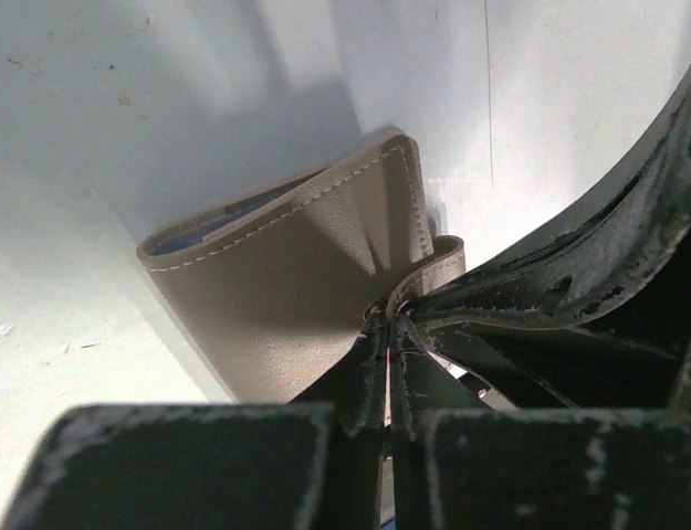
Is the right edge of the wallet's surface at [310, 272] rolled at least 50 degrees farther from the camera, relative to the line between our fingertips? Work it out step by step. Normal (right, down, forward): x=0.45, y=0.44, z=-0.78
Line between the fingertips: x=0.99, y=-0.01, z=-0.11
Result: no
